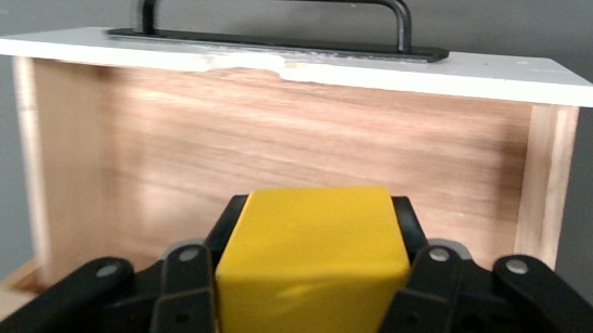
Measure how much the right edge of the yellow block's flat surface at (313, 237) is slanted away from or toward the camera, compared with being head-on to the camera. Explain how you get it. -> Normal (right, down, forward): x=-0.03, y=-0.89, z=-0.45
Result: 2° toward
